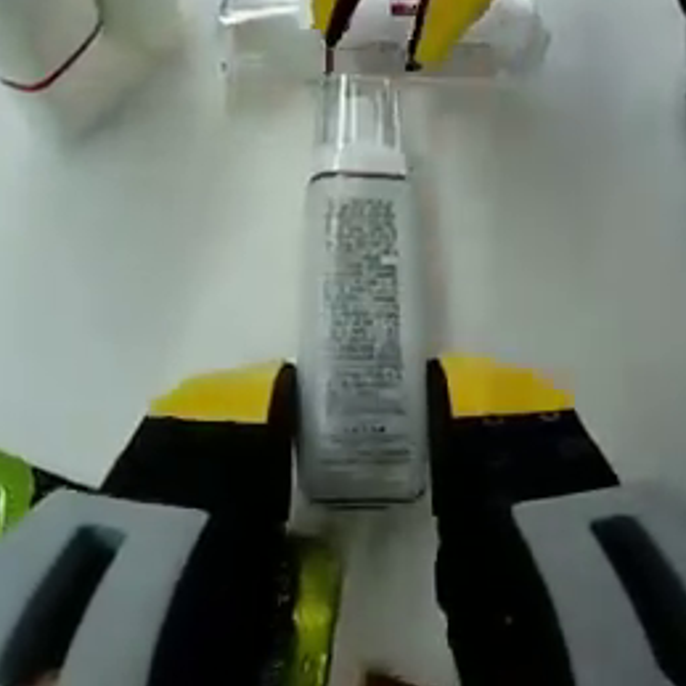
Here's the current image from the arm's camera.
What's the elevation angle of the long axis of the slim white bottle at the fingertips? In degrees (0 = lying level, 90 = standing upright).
2°.
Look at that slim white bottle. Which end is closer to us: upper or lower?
The lower end.
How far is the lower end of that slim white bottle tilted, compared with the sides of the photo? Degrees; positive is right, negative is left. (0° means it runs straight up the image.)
1
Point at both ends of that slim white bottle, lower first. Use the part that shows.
(361, 507) and (357, 75)
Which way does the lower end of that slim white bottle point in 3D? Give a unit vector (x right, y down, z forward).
x=-0.01, y=0.94, z=-0.35
